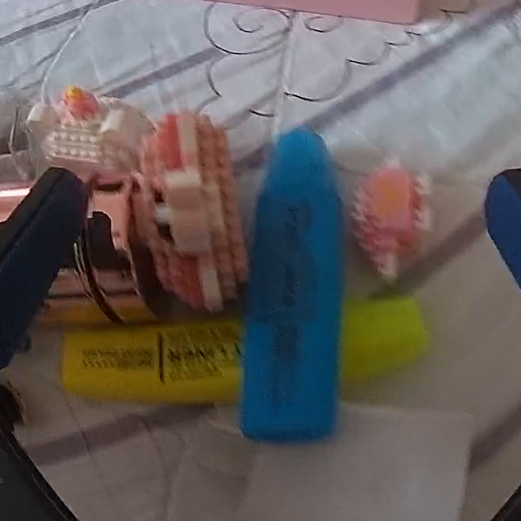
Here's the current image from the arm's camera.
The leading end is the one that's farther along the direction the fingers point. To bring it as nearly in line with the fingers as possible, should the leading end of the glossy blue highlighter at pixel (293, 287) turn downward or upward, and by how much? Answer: turn it 17 deg down
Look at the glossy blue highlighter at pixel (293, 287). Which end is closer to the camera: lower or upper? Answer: lower
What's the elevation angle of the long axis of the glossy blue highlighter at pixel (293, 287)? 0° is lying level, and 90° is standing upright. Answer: 11 deg
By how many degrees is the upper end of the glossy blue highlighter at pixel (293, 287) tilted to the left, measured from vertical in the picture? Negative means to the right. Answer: -3
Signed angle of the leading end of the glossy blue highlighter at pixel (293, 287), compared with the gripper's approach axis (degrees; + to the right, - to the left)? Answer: 3
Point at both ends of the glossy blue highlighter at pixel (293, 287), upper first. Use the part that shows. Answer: (300, 129) and (285, 442)
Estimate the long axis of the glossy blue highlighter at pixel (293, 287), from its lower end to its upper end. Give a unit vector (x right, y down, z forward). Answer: [0.08, -0.85, 0.53]
